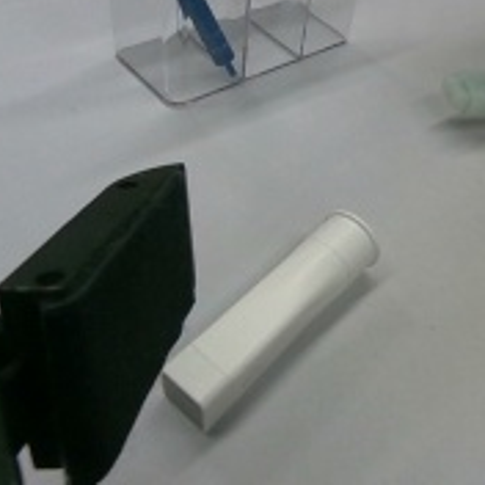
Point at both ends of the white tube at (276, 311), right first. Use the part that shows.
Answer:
(364, 224) and (177, 407)
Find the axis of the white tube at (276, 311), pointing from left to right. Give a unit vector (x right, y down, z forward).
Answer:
[0.69, -0.58, 0.43]
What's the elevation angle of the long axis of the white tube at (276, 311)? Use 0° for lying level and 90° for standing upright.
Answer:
3°.
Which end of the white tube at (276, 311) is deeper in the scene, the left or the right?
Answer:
Right.
